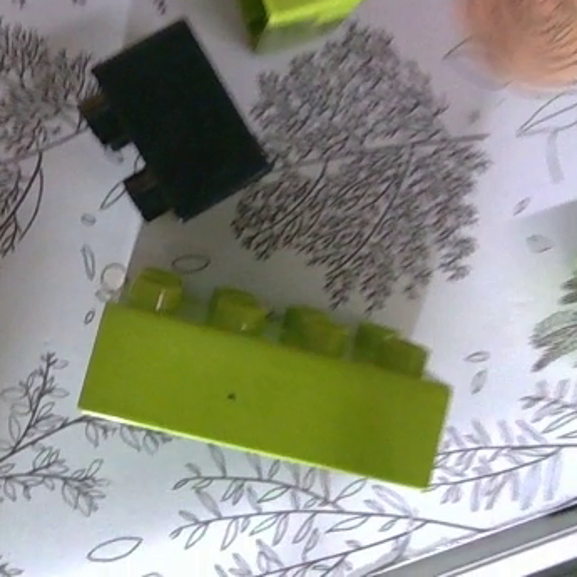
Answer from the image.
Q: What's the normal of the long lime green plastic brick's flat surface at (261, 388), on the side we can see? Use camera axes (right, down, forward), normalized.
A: [0.18, 0.09, -0.98]
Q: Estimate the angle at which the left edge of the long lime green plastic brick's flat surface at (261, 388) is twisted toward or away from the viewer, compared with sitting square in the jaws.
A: 8 deg toward the viewer
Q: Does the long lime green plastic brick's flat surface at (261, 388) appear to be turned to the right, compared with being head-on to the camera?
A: yes
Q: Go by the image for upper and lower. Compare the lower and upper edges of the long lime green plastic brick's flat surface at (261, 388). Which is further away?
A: the lower edge
